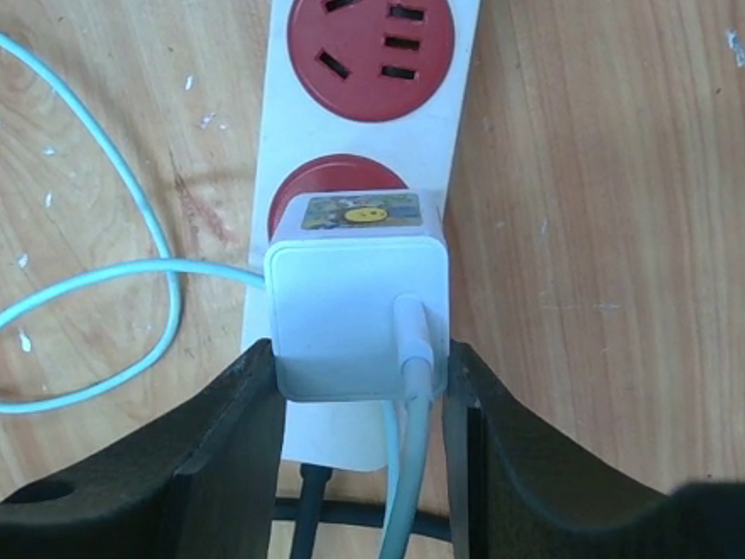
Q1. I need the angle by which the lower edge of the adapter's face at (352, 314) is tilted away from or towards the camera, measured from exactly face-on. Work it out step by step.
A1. Normal (right, down, forward): (-0.02, 0.32, -0.95)
Result: 22 degrees away from the camera

